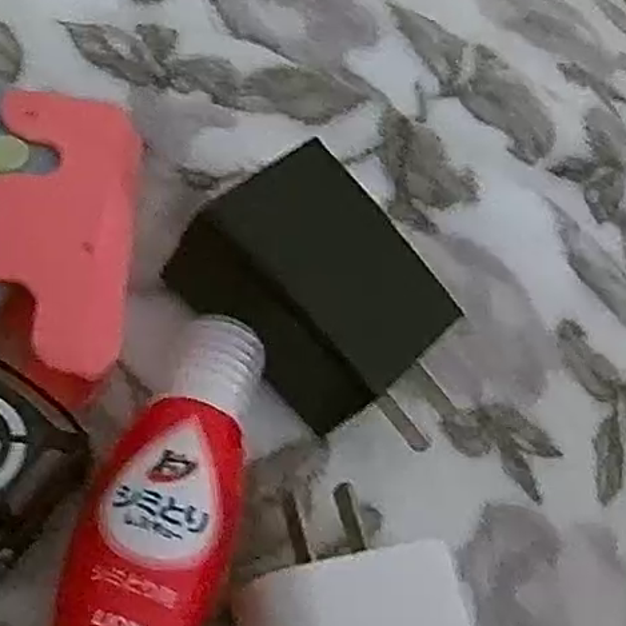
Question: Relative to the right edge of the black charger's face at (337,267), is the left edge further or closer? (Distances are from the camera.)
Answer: closer

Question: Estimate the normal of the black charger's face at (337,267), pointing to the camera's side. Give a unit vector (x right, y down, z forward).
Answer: (0.47, -0.41, -0.78)

